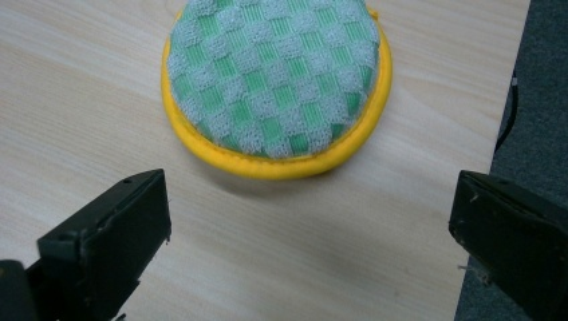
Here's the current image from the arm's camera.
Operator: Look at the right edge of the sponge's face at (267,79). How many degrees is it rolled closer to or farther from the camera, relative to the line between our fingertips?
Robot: Closer by 2 degrees.
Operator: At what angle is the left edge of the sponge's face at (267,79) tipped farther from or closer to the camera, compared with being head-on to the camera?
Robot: Farther by 5 degrees.
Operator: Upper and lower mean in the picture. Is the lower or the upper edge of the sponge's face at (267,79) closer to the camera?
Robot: Lower.
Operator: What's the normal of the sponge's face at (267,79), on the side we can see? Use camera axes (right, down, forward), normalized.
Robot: (-0.02, -0.22, -0.98)
